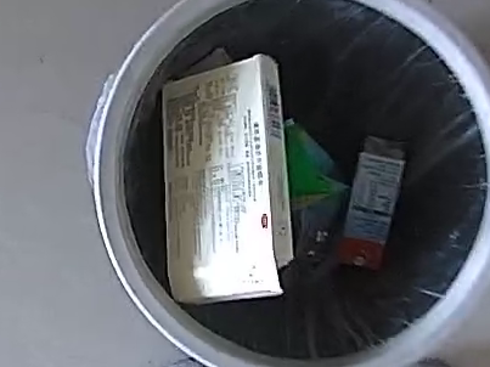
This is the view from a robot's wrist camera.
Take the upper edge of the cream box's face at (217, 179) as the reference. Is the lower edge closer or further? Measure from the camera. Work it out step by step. Normal (right, down, forward): [-0.44, -0.21, -0.87]
Result: closer
